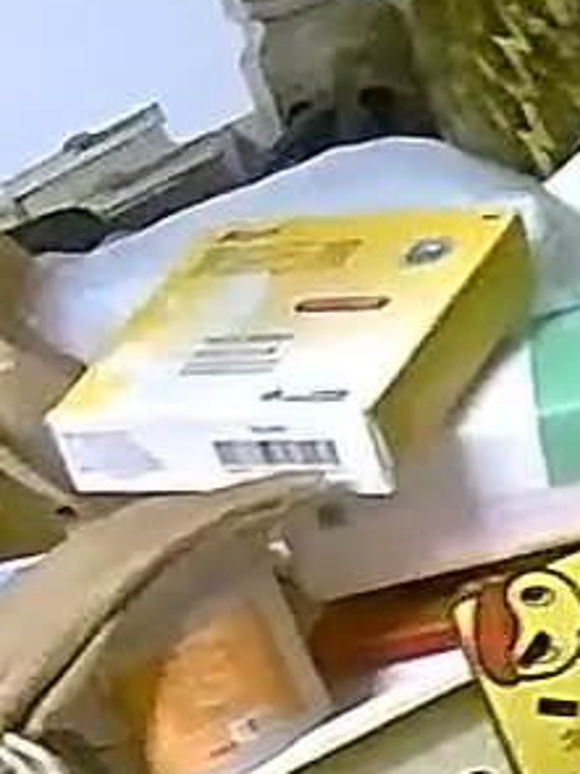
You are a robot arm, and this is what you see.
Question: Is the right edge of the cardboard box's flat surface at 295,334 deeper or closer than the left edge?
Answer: closer

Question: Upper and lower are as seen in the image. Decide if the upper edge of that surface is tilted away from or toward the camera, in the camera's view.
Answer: away

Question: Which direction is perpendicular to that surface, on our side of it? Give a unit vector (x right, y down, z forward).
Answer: (-0.32, -0.80, -0.51)

